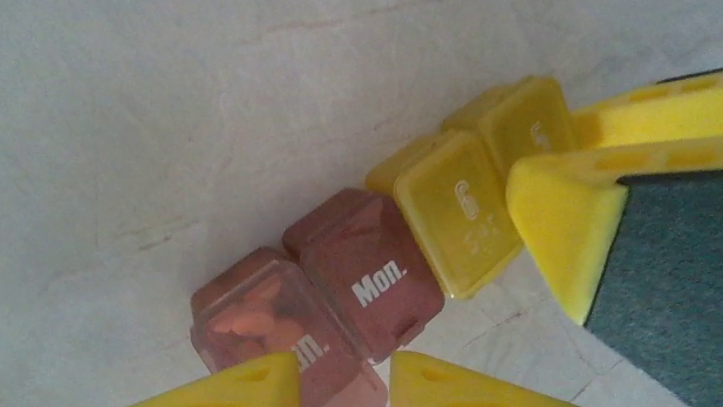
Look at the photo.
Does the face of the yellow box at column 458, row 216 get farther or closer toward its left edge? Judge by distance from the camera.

Closer

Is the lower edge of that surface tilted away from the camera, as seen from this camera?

Yes

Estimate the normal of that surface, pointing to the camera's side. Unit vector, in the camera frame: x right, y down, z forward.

(0.41, 0.11, -0.90)

